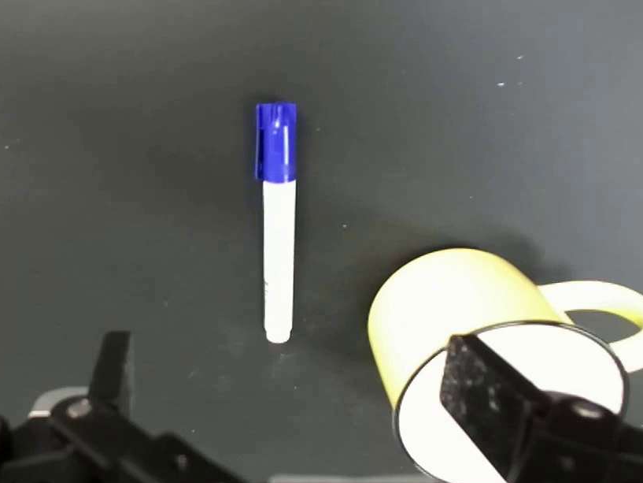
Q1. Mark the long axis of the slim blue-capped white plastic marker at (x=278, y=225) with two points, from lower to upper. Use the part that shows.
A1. (x=280, y=342) and (x=276, y=102)

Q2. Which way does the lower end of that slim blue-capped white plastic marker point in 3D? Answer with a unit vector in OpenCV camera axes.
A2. x=-0.01, y=0.91, z=0.42

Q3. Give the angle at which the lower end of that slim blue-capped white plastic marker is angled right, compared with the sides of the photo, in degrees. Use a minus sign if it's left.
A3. 1

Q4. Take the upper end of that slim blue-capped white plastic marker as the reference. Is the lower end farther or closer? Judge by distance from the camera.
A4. farther

